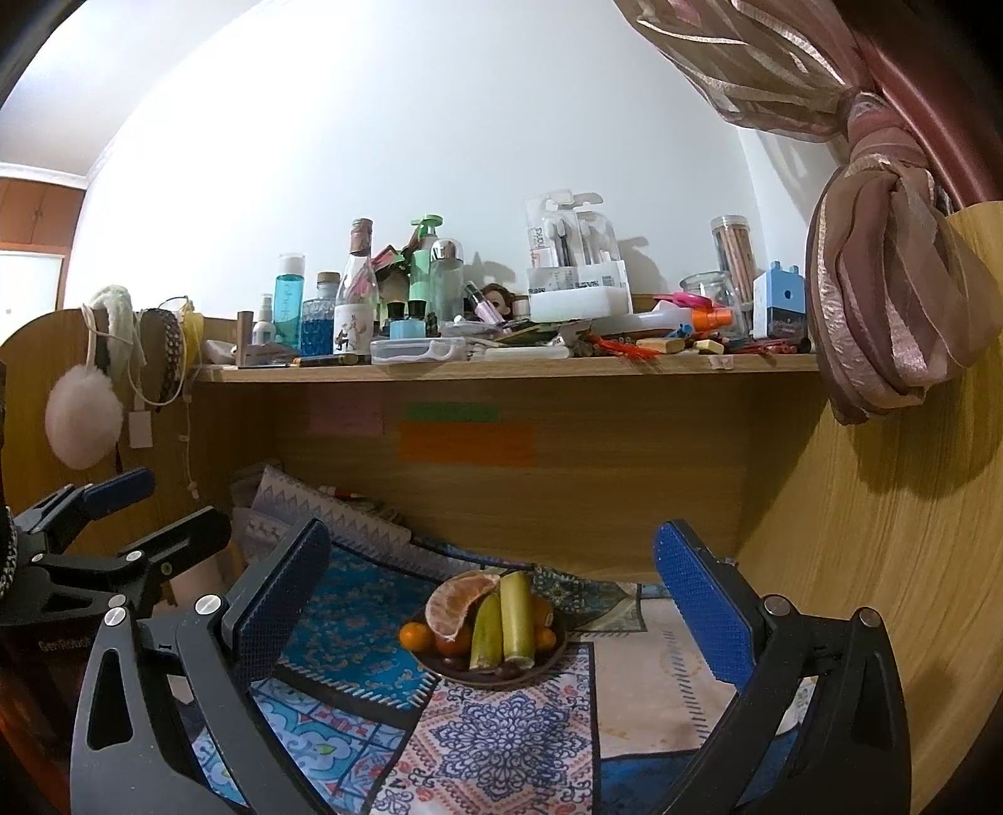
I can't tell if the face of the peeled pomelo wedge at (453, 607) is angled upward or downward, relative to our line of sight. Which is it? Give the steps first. Normal (right, down, forward): x=0.30, y=-0.81, z=-0.50
Result: up
